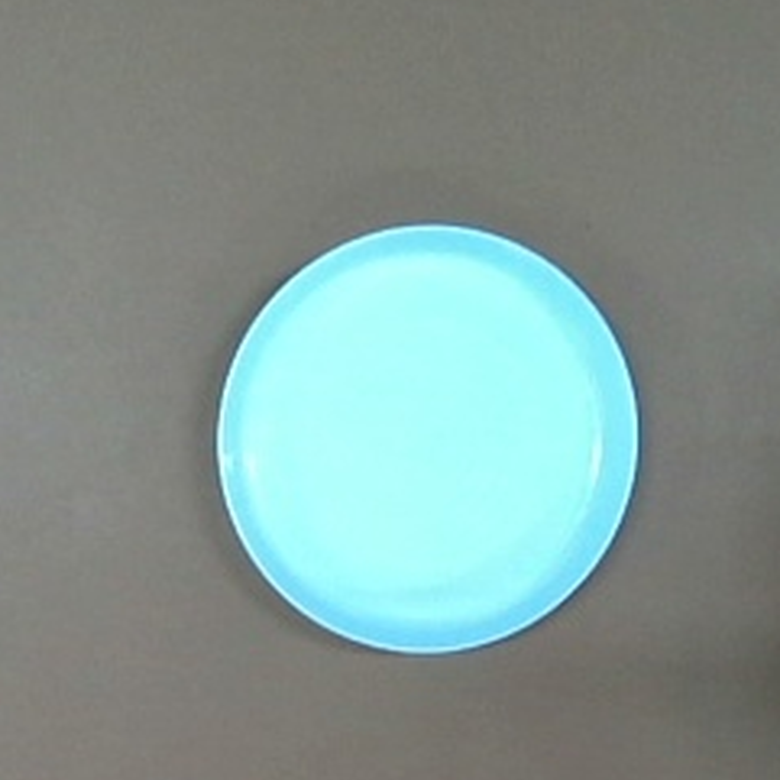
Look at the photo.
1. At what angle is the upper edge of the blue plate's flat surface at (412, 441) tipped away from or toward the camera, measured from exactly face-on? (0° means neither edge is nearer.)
3° away
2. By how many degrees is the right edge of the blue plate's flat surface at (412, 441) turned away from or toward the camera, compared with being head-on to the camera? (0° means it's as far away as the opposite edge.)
4° away
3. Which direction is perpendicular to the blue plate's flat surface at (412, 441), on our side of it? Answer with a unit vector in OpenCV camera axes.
(0.05, -0.09, -0.99)
